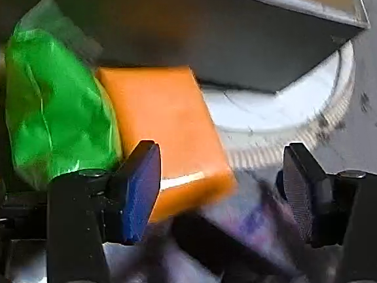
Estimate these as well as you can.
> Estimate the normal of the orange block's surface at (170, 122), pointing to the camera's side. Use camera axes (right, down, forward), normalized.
[0.52, -0.54, -0.66]
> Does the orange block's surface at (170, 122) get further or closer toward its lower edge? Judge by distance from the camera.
Closer
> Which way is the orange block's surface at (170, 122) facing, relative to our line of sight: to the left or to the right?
To the right
